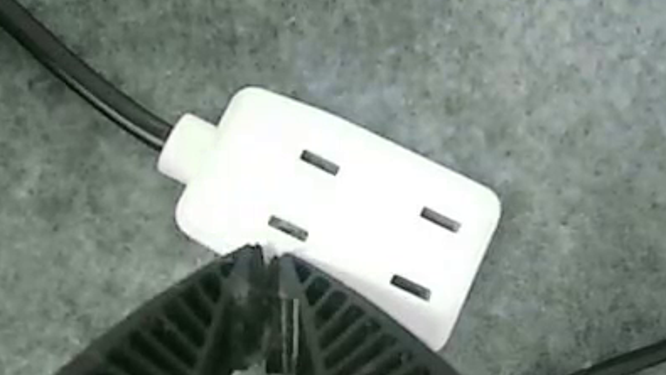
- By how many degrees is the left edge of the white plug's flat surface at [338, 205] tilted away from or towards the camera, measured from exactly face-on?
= towards the camera by 3°
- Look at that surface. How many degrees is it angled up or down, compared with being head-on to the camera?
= up by 1°
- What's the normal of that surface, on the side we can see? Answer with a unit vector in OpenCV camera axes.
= [0.04, -0.04, -1.00]
